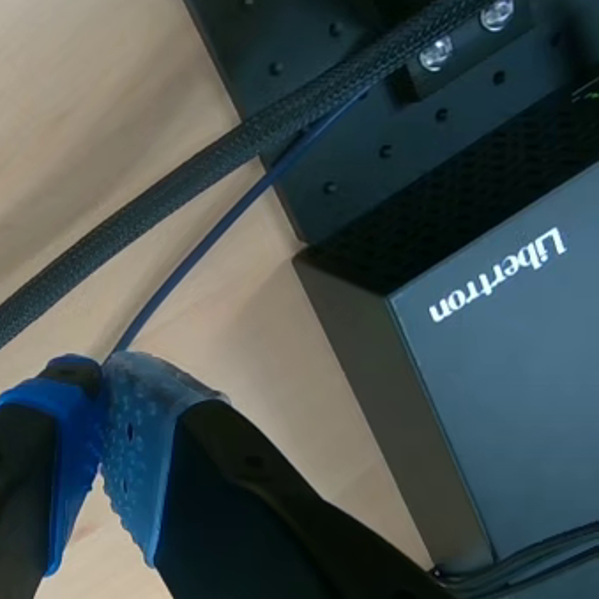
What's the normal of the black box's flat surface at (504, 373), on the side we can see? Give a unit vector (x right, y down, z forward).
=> x=0.45, y=0.25, z=-0.86
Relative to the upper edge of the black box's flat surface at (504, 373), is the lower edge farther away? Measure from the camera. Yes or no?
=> yes
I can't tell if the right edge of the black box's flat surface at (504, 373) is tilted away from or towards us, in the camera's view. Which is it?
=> away
